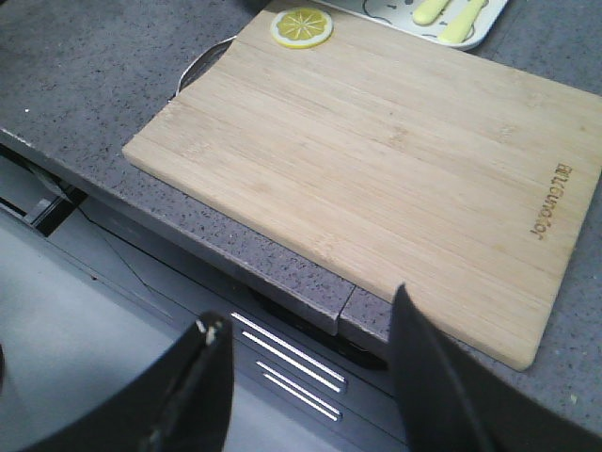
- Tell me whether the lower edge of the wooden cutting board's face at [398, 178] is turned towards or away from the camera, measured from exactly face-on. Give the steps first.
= Normal (right, down, forward): (-0.05, -0.50, -0.87)
Result: Towards.
